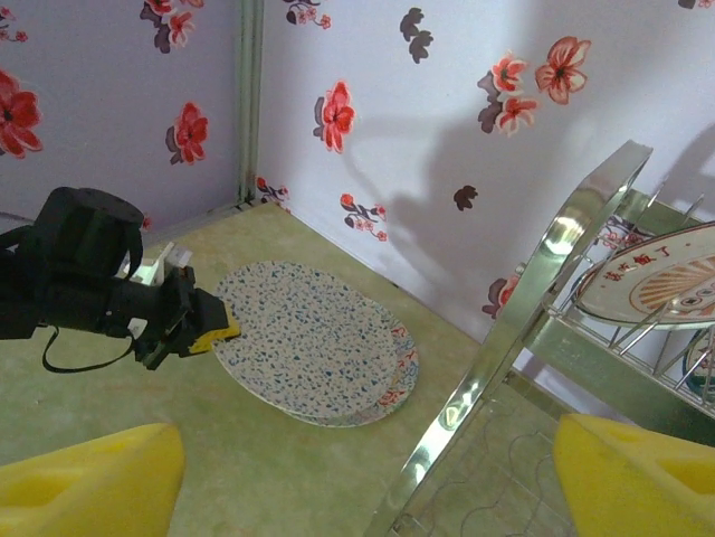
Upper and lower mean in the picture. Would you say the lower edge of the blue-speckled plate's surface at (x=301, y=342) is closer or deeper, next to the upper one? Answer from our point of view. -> Closer.
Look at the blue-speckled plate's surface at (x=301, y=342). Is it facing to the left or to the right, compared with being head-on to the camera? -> To the right.
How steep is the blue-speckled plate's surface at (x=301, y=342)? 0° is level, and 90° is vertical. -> 16°.
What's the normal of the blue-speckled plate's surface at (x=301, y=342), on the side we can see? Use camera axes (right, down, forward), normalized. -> [0.44, -0.68, -0.58]
